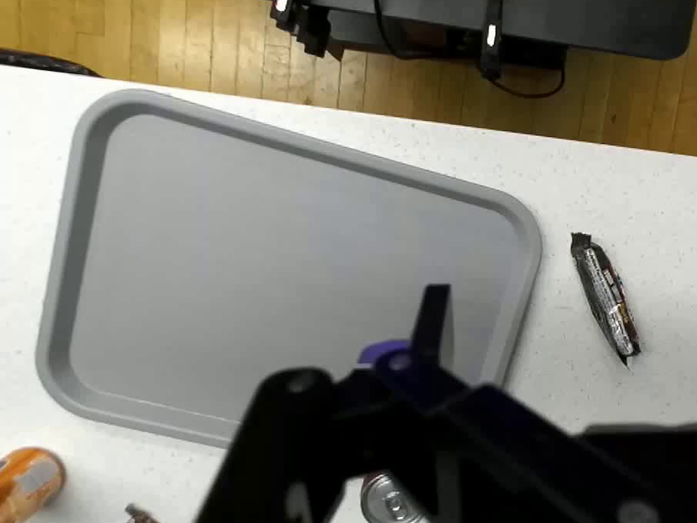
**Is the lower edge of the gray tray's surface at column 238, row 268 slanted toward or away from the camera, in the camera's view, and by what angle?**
13 degrees away

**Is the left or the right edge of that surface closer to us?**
right

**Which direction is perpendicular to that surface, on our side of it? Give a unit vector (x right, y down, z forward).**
x=-0.18, y=0.21, z=-0.96

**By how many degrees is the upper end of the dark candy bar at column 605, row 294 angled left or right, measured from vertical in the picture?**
23 degrees left

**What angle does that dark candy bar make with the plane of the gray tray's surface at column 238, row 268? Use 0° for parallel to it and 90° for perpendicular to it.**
0 degrees

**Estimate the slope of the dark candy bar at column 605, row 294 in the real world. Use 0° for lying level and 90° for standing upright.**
0 degrees

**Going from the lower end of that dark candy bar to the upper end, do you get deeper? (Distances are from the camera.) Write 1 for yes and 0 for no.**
0

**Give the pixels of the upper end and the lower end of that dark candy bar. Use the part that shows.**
column 577, row 231 and column 633, row 360

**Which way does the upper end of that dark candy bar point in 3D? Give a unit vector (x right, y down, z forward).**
x=-0.45, y=-0.89, z=-0.10

